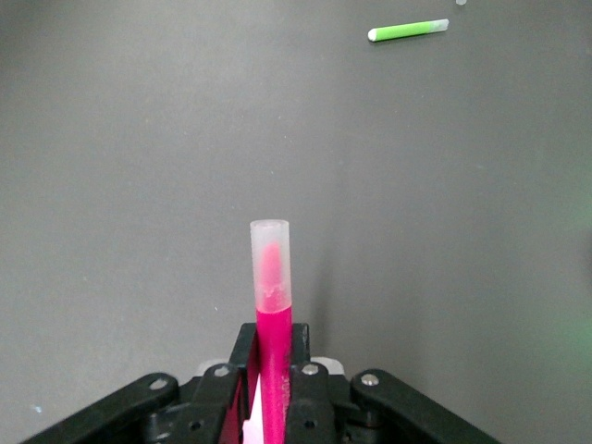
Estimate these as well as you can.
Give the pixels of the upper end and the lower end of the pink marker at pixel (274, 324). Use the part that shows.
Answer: (270, 220) and (277, 443)
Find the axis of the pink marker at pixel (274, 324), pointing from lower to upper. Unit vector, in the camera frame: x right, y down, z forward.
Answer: (-0.02, -0.99, -0.10)
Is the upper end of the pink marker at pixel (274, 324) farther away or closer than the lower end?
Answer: Closer
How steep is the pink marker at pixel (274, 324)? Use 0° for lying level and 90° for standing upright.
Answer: 26 degrees
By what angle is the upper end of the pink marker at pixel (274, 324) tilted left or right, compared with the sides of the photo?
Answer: 2 degrees left
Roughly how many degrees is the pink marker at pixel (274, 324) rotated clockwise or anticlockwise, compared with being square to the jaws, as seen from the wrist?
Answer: 0 degrees
